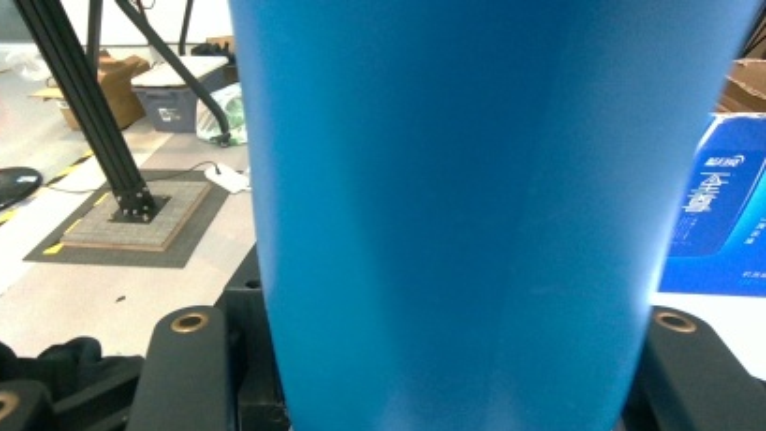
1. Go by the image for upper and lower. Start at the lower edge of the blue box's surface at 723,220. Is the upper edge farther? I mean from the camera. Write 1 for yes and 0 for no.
0
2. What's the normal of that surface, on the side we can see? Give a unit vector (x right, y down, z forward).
(-0.08, 0.62, -0.78)
